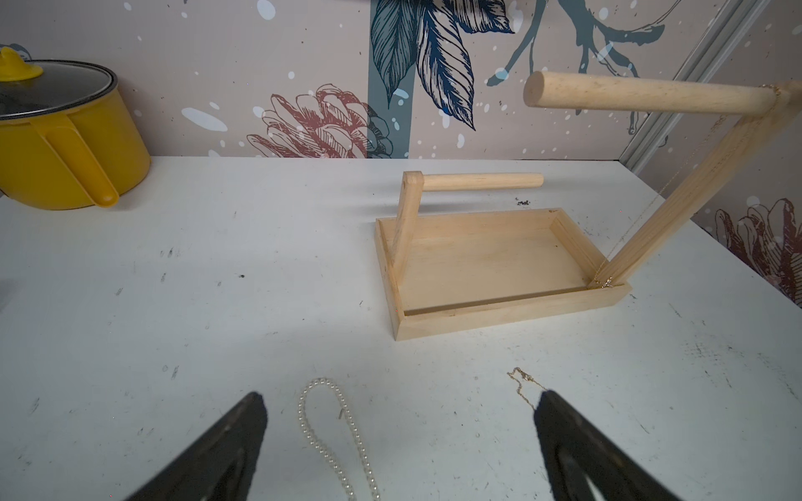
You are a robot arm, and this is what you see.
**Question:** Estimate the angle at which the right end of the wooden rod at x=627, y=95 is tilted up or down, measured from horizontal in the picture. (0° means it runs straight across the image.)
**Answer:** Down by 4 degrees

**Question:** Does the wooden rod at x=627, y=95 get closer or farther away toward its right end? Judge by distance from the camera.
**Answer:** Farther away

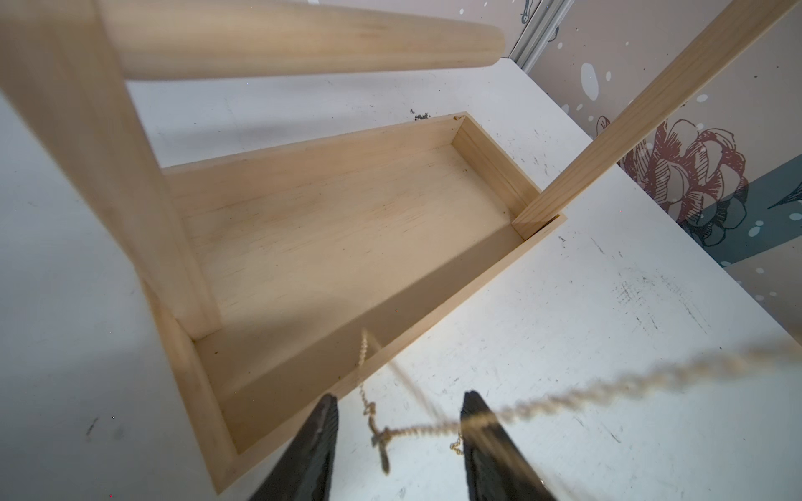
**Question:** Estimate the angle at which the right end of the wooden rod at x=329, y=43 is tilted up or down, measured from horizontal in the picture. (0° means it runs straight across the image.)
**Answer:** Up by 1 degree

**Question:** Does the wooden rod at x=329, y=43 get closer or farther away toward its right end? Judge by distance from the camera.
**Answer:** Farther away

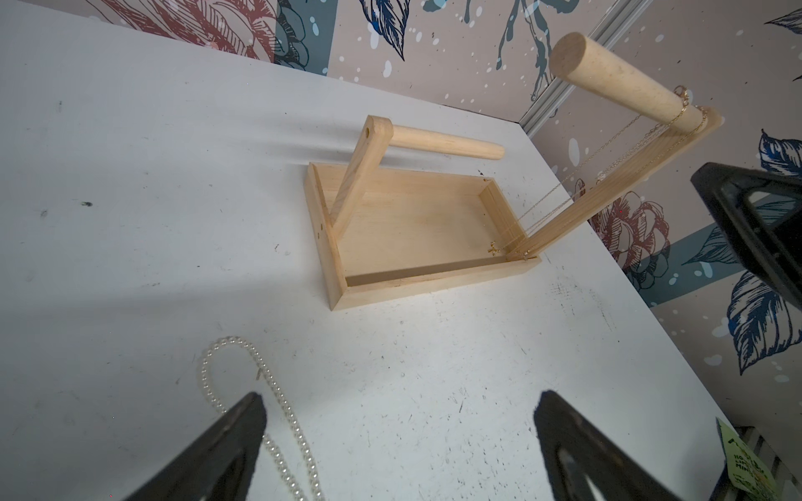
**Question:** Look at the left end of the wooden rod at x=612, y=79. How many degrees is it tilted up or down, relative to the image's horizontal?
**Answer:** Up by 30 degrees

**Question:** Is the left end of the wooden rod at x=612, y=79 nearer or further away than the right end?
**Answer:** Nearer

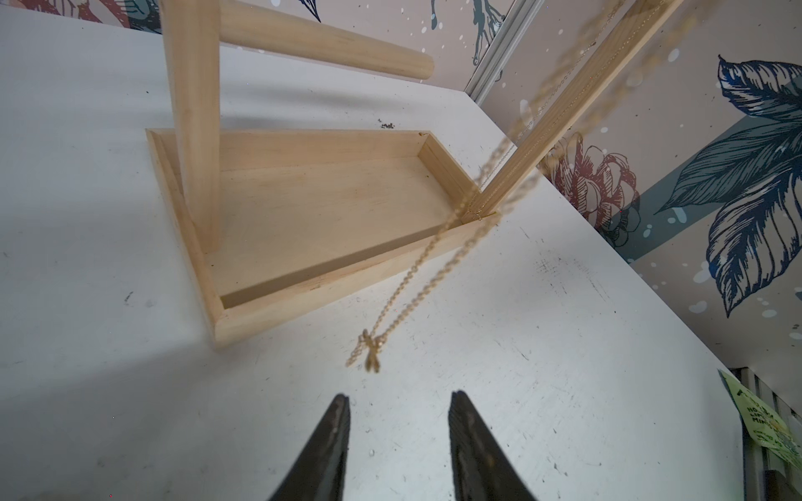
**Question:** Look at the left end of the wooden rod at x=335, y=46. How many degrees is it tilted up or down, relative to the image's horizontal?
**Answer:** Up by 12 degrees

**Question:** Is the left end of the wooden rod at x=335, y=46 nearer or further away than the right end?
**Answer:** Nearer

